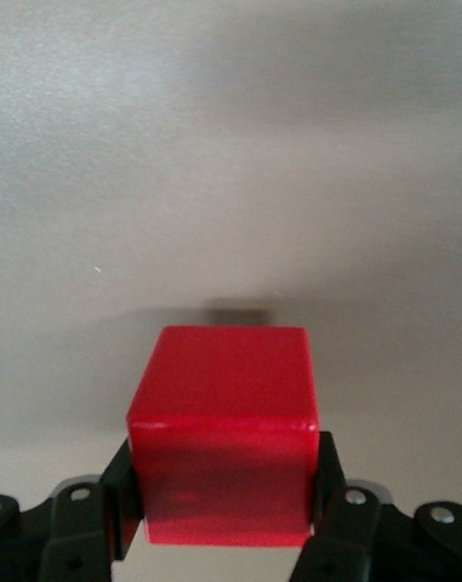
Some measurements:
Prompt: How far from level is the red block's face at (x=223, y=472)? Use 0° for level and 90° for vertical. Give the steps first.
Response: Normal (right, down, forward): (-0.11, 0.38, -0.92)
Up: (-0.10, 0.41, -0.91)
Result: 2°

